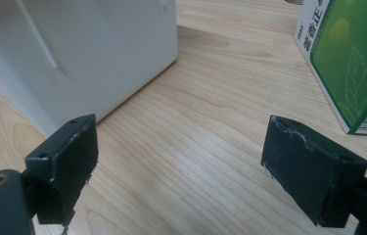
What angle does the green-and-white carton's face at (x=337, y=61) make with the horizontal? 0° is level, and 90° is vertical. 88°.
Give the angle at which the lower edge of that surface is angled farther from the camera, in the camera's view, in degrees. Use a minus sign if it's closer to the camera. -3
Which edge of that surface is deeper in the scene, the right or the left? Left.
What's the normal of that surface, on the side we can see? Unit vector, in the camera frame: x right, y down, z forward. [-0.99, 0.00, 0.12]
